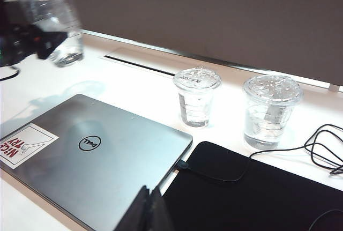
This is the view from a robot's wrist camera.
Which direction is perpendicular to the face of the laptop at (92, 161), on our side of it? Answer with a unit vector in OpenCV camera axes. x=-0.03, y=-0.79, z=-0.61
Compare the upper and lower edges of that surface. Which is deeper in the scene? The upper edge
